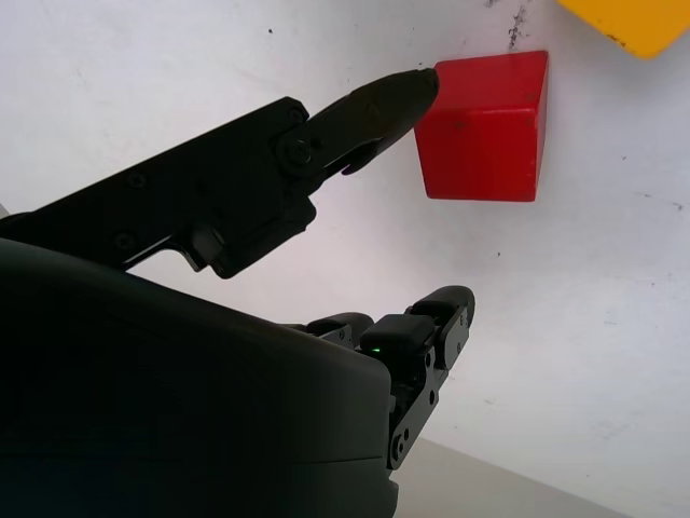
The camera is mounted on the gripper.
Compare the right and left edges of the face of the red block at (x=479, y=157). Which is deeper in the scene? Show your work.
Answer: Normal (right, down, forward): x=-0.38, y=0.74, z=-0.55
Result: the left edge
